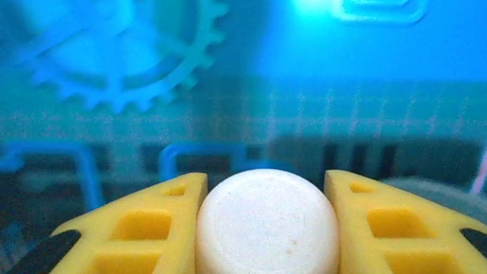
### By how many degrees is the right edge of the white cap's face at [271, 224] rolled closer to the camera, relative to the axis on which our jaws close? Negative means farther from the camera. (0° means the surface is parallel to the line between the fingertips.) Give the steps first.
Normal (right, down, forward): [0.08, -0.73, -0.68]
Line between the fingertips: [1.00, 0.00, -0.06]
Result: -7

